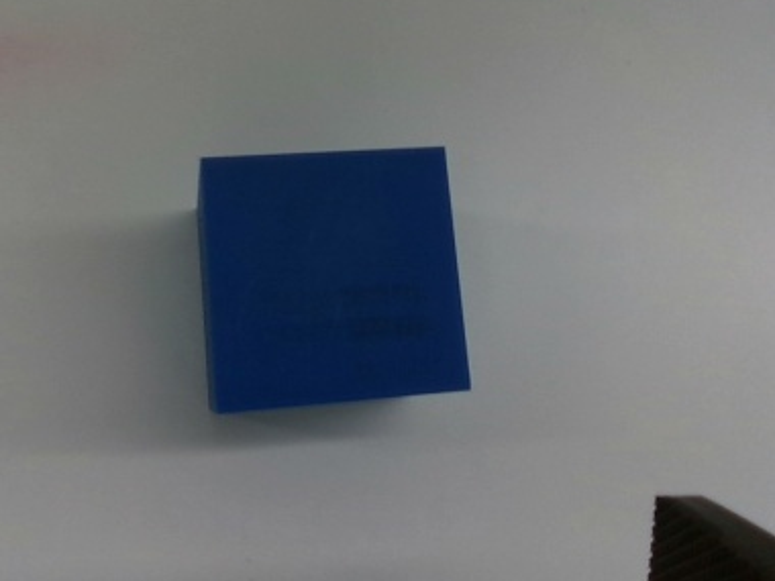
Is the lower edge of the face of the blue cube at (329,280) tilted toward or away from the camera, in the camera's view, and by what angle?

4° toward

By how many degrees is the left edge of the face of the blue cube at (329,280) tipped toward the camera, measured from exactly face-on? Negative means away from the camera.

7

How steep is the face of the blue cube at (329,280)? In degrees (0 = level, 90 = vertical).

2°

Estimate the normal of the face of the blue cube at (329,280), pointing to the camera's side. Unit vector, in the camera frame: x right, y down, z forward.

x=0.18, y=-0.06, z=-0.98

